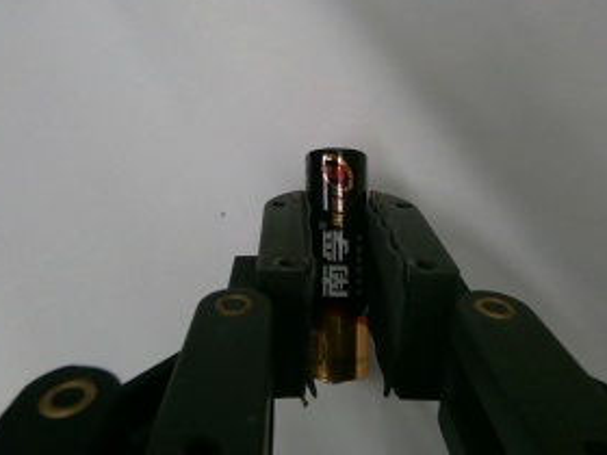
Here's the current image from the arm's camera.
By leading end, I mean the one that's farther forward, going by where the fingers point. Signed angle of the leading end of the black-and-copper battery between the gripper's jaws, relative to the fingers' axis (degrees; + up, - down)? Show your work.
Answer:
Ends: upper <336, 148>; lower <341, 382>
Axis, lower to upper (right, down, forward): (-0.02, -1.00, 0.01)
Fingers: (-0.03, -0.36, 0.93)
Result: 68
